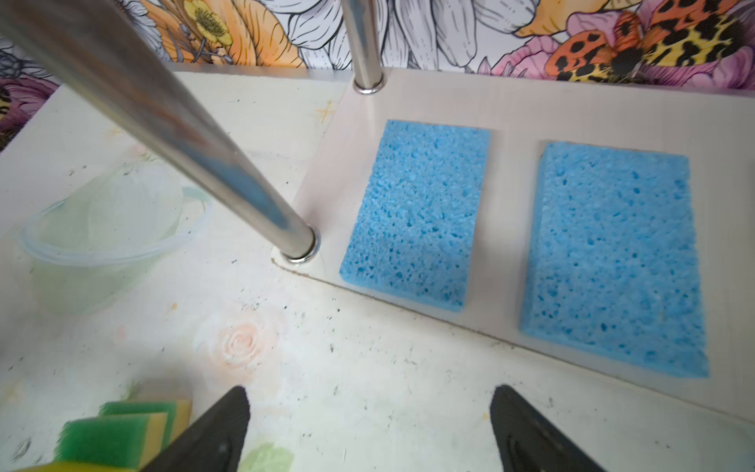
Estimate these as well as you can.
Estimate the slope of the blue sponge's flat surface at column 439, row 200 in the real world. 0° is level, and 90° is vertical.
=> 1°
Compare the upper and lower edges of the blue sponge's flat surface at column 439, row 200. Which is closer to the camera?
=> lower
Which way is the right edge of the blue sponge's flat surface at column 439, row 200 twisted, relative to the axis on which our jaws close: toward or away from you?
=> toward
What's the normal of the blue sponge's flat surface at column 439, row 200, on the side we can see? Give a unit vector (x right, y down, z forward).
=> x=-0.13, y=-0.41, z=-0.90
